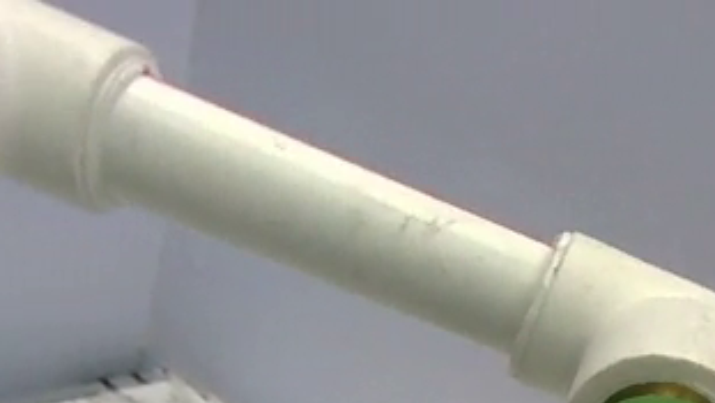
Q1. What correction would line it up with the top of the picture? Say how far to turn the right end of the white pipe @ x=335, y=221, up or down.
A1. Turn it 23° up.

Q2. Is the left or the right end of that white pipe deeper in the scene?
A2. Left.

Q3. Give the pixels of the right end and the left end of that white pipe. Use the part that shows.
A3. x=533, y=303 and x=104, y=125

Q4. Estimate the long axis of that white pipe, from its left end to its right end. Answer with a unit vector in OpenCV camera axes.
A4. x=0.91, y=0.34, z=-0.22

